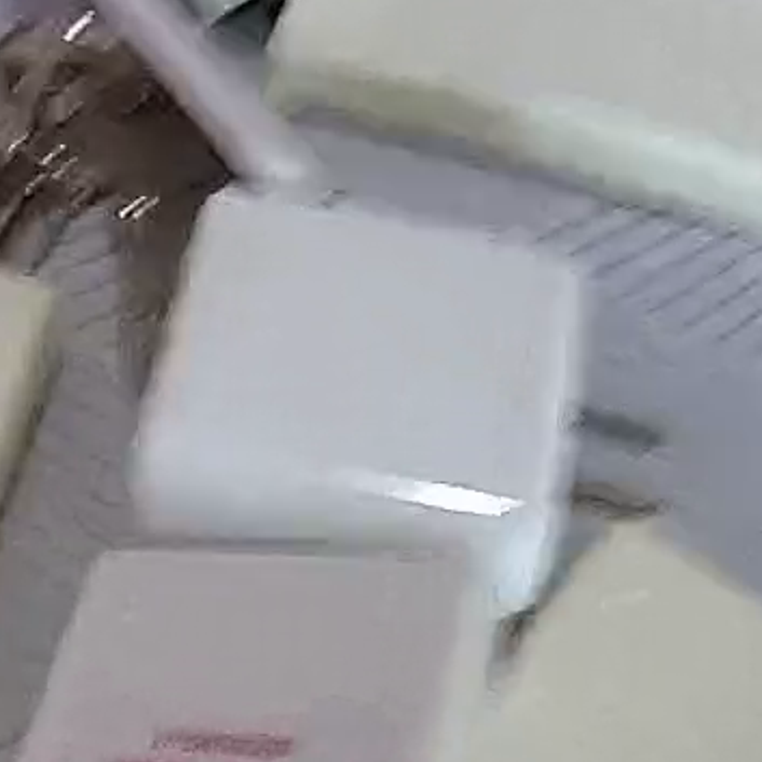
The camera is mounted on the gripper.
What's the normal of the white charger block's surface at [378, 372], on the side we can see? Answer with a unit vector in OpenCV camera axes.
[0.11, -0.54, -0.83]
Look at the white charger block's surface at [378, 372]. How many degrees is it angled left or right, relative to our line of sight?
7° right
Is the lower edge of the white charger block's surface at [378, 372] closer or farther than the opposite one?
Closer
